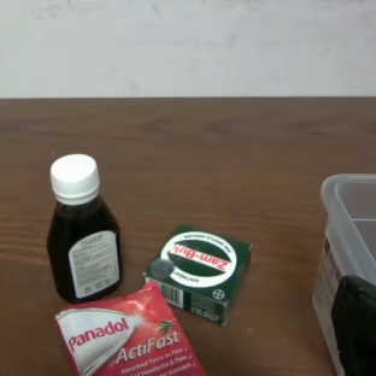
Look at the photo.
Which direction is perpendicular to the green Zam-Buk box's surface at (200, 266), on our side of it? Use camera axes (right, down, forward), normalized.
[0.02, -0.78, -0.62]

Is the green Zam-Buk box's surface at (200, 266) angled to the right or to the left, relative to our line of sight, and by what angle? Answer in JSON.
{"direction": "right", "degrees": 4}

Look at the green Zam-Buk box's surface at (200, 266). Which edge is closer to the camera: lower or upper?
lower

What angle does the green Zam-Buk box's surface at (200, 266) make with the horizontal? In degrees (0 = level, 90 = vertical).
2°

